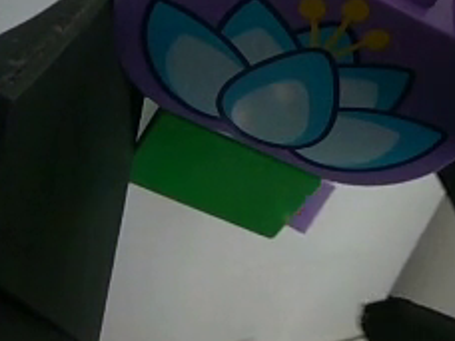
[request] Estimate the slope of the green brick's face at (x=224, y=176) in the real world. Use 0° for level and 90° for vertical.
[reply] 46 degrees.
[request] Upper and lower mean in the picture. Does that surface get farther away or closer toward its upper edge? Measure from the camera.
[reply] Closer.
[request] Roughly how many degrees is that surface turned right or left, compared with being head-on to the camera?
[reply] Left by 5 degrees.
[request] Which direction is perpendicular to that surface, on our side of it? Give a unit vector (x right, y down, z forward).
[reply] x=-0.06, y=0.74, z=-0.67
